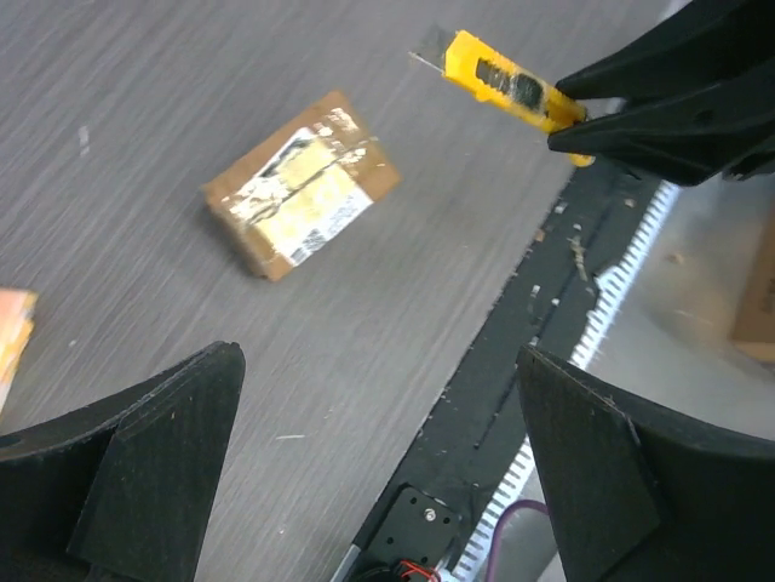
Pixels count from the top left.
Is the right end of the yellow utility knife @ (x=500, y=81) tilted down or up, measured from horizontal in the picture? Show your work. Ends: right (x=578, y=129); left (x=420, y=32)
Result: Down.
